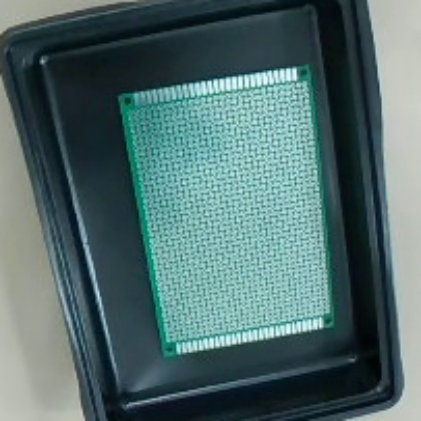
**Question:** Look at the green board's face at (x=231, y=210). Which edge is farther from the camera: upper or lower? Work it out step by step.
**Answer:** Normal (right, down, forward): [0.12, 0.29, -0.95]
Result: lower

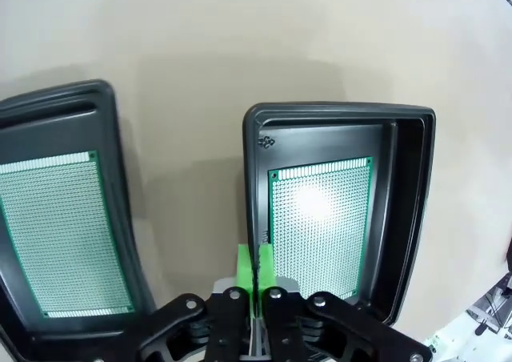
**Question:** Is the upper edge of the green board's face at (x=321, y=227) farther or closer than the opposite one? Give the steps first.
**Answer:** Normal (right, down, forward): [0.31, 0.28, -0.91]
Result: closer

